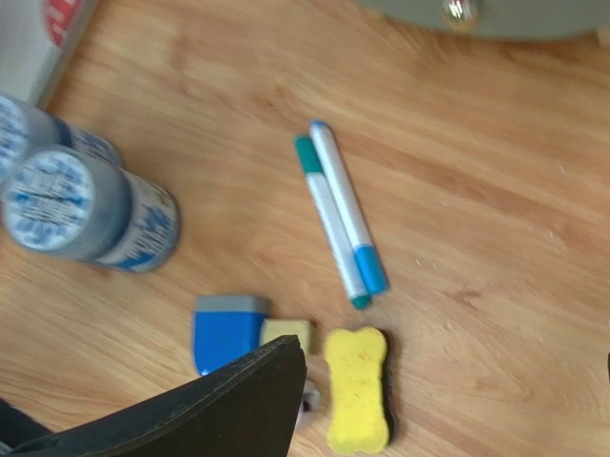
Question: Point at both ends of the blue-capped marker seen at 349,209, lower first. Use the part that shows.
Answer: 379,293 and 316,119

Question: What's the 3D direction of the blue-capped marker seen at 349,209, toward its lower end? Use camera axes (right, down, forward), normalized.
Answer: (0.27, 0.87, -0.41)

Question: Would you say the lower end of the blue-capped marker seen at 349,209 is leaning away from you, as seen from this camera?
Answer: no

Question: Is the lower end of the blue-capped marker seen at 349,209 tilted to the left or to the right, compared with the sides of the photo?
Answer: to the right

